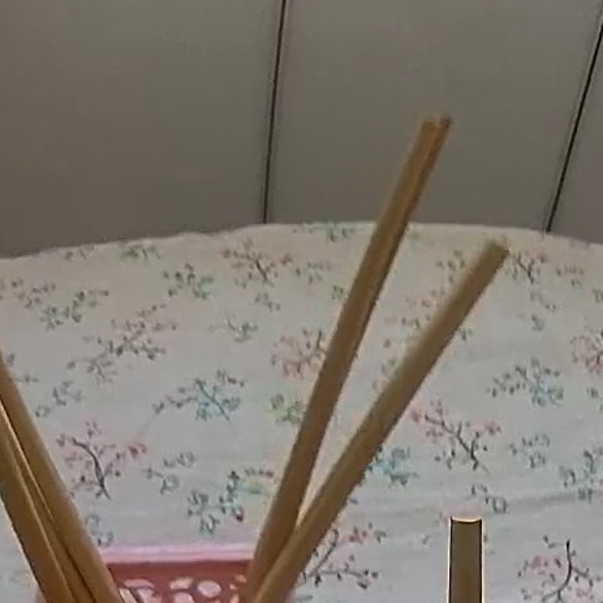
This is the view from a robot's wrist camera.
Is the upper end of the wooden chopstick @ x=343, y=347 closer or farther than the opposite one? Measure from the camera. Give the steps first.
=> Ends: upper x=439, y=114; lower x=259, y=586
Axis, lower to upper (right, down, forward): (0.33, -0.94, -0.13)
Result: closer
